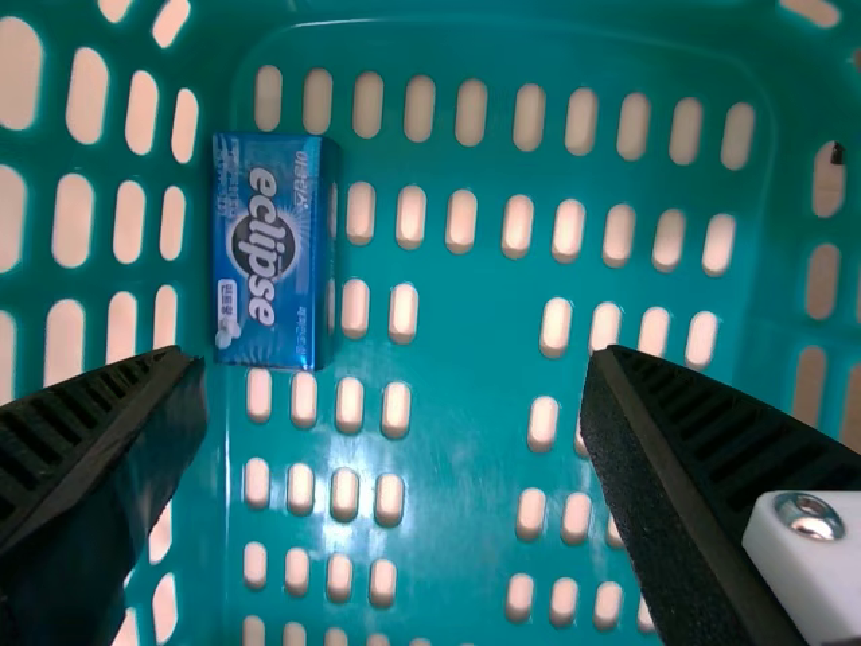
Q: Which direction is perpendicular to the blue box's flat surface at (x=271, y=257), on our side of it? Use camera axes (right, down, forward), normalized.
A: [-0.04, 0.17, -0.98]
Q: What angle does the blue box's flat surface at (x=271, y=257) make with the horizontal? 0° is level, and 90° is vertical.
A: 2 deg
